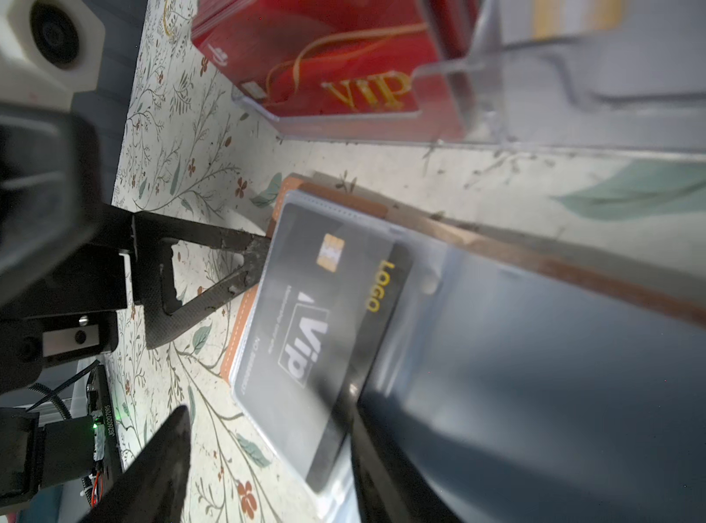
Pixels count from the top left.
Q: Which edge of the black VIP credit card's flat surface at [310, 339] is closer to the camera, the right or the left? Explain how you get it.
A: Normal (right, down, forward): (-0.56, -0.09, -0.83)
Result: Right.
